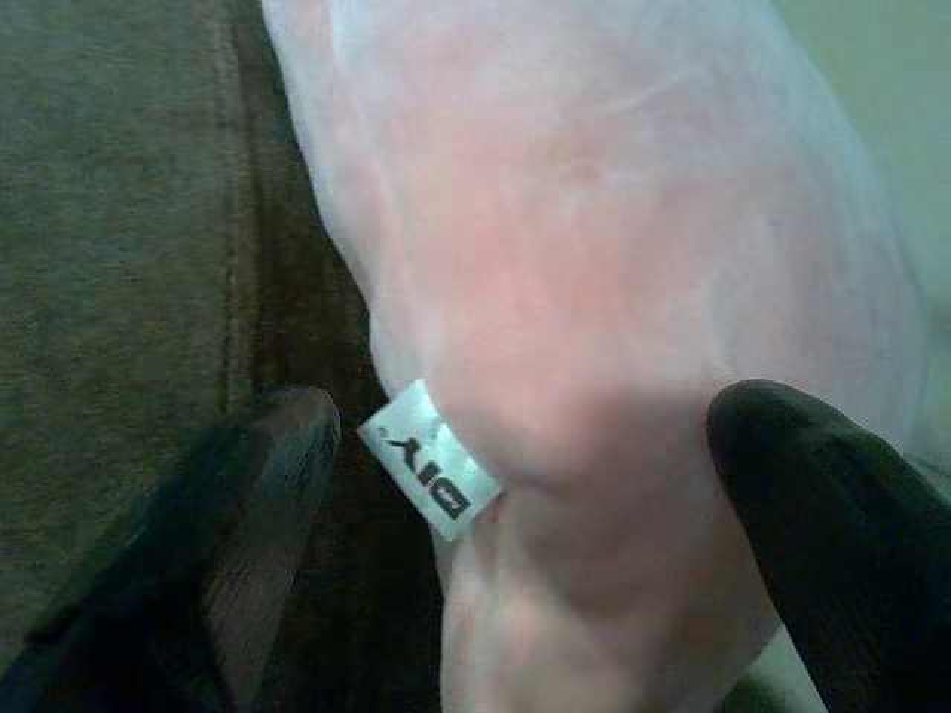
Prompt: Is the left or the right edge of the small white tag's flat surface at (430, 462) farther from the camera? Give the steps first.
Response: Normal (right, down, forward): (-0.31, 0.10, -0.95)
Result: Left.

